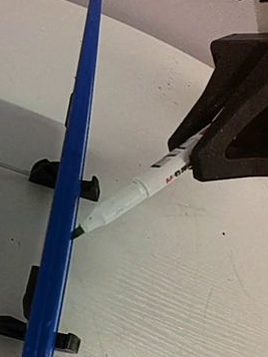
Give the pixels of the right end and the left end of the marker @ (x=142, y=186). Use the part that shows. (x=211, y=133) and (x=73, y=238)
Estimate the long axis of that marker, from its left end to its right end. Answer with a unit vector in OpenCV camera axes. [0.76, -0.56, 0.33]
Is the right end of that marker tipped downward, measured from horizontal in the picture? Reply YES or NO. NO
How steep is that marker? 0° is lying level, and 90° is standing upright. 21°
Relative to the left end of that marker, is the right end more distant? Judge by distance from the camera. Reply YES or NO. YES
